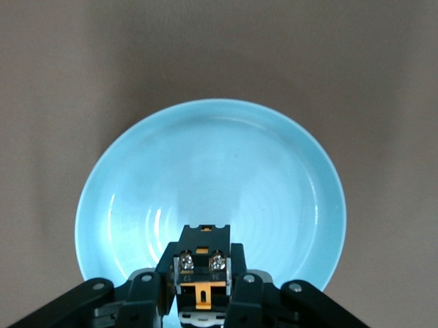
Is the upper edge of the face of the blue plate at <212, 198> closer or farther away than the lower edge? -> Closer.
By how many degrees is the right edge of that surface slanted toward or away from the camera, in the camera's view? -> Away by 7°.
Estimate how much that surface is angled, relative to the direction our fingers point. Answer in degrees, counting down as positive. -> 7
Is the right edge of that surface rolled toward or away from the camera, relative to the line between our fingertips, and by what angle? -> Away by 8°.
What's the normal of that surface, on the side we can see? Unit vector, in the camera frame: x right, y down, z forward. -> [0.14, 0.19, -0.97]
